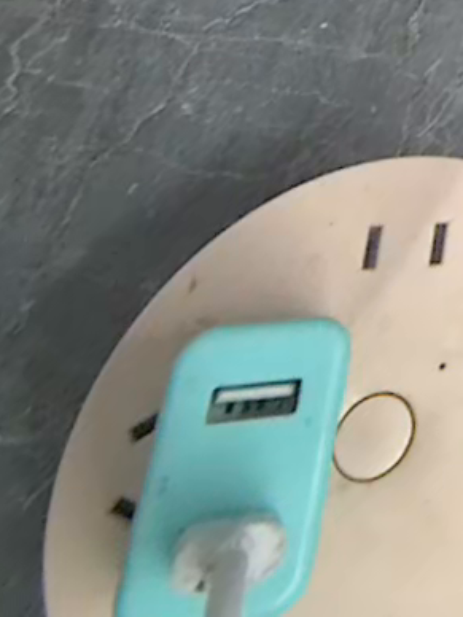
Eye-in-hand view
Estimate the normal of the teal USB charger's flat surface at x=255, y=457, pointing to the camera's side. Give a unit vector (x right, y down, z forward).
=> [-0.01, -0.06, -1.00]
